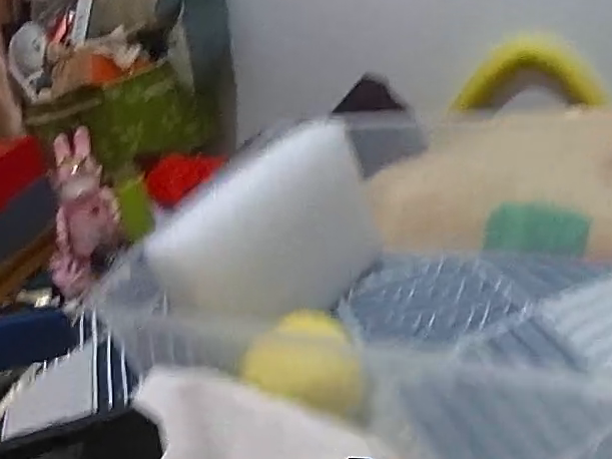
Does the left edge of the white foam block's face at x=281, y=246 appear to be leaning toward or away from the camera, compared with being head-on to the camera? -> toward the camera
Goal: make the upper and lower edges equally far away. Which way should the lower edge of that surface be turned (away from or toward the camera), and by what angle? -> turn it toward the camera by 5 degrees
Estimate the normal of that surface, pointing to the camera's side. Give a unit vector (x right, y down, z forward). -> x=0.69, y=0.05, z=-0.72
